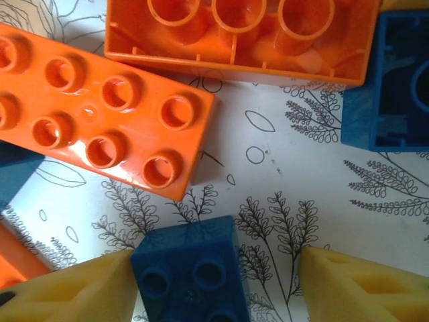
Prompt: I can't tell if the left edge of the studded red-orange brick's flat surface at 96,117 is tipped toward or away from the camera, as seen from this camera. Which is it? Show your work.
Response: Normal (right, down, forward): [-0.09, 0.16, -0.98]
Result: Away

